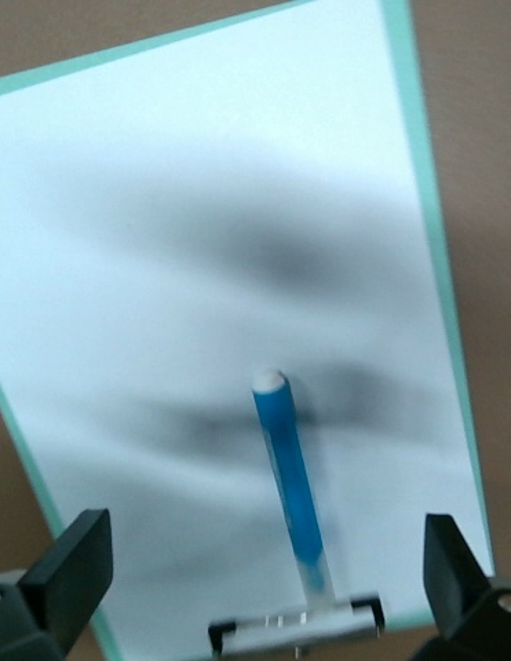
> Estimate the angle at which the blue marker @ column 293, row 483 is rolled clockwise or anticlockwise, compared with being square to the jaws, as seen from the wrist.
anticlockwise by 10°
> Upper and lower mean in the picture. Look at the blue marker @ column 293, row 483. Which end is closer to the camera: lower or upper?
the upper end
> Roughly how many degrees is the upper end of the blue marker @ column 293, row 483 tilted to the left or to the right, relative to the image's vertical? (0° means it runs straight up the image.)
to the left by 13°
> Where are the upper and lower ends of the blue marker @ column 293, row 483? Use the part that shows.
column 267, row 372 and column 323, row 607
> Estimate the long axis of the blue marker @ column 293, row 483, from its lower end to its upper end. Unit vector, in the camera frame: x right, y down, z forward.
(-0.22, -0.92, -0.32)
